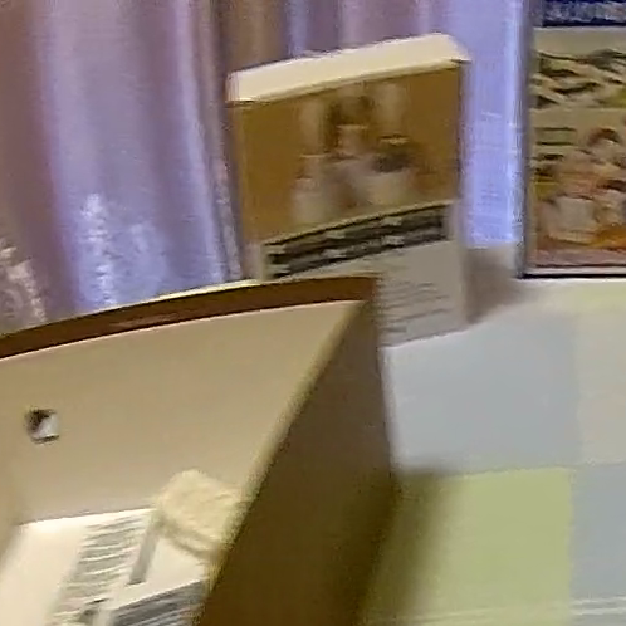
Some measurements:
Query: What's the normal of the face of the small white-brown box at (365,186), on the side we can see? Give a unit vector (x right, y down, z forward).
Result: x=0.10, y=0.38, z=-0.92
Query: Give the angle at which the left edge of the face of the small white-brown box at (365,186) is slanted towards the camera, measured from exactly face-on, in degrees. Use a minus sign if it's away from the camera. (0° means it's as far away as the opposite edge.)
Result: 8
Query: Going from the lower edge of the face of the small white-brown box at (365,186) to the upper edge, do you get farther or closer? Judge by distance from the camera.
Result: closer
